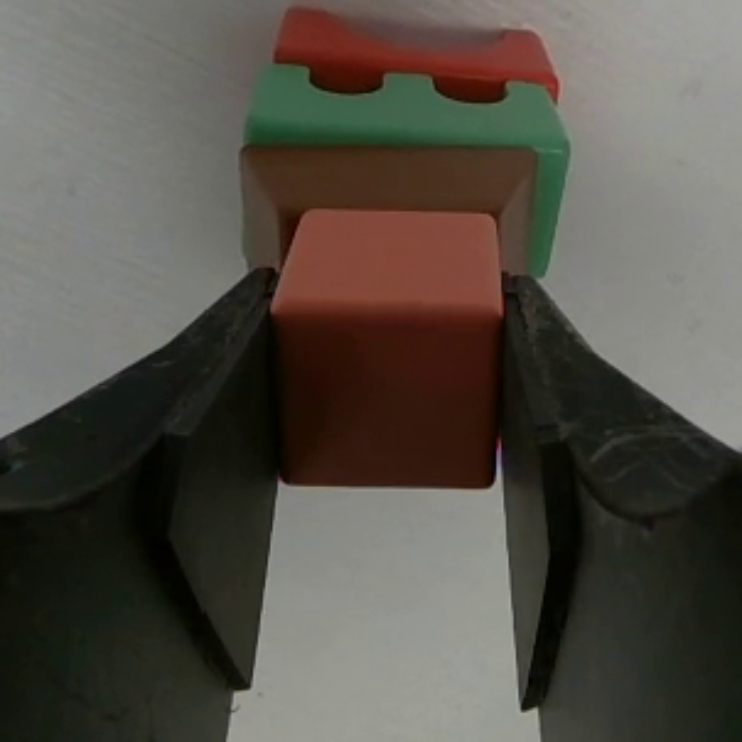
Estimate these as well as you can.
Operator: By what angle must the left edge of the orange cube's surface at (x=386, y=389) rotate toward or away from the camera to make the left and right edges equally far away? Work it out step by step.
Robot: Normal (right, down, forward): [-0.03, 0.54, -0.84]
Result: turn it 1 degree toward the camera
